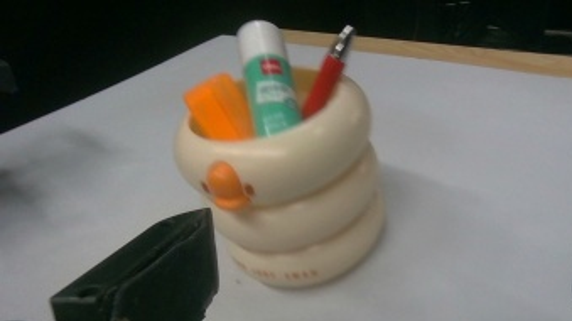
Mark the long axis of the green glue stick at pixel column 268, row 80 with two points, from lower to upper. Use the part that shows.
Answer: column 277, row 134 and column 257, row 20
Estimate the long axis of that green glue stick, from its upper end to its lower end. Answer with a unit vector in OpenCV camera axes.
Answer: x=0.15, y=0.85, z=-0.51
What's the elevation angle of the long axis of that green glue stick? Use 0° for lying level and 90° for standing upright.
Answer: 26°.
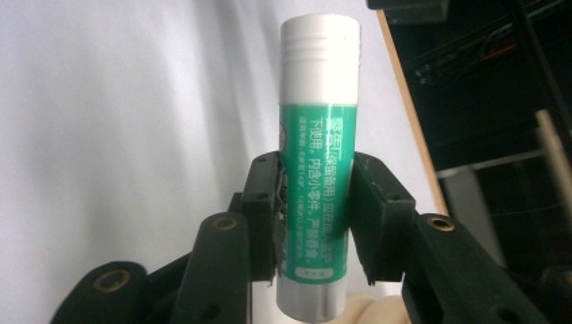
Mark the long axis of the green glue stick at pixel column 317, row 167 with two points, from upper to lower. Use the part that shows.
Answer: column 322, row 15 and column 312, row 322
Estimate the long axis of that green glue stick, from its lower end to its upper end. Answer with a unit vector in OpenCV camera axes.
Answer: x=0.02, y=-0.99, z=-0.10
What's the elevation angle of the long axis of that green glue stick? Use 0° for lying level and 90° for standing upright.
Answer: 19°.
